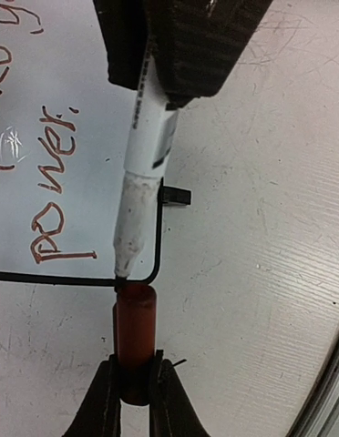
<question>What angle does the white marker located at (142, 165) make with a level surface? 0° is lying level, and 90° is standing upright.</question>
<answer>33 deg</answer>
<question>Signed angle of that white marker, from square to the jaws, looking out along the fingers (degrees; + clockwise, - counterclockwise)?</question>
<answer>10</answer>
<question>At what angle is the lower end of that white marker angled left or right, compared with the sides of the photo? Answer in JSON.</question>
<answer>{"direction": "left", "degrees": 10}</answer>
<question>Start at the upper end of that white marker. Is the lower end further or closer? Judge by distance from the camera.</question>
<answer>Further</answer>
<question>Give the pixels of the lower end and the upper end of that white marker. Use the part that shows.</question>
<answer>(123, 278) and (162, 52)</answer>
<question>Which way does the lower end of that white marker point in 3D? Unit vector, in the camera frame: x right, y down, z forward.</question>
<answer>[-0.20, 0.89, 0.42]</answer>
